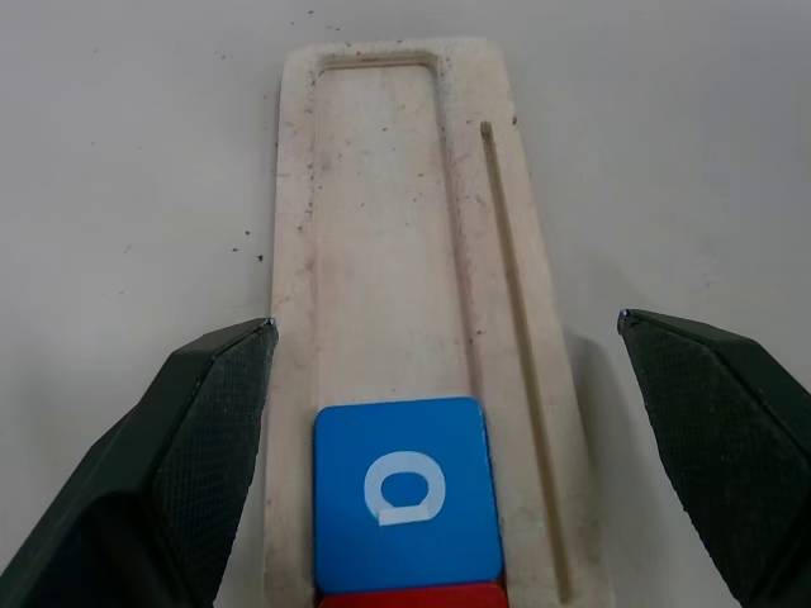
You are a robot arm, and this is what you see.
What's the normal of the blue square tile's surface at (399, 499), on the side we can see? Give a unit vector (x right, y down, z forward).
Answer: (0.01, -0.43, -0.90)
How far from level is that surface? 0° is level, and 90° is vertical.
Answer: 2 deg
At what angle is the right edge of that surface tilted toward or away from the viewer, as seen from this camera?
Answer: 0 deg
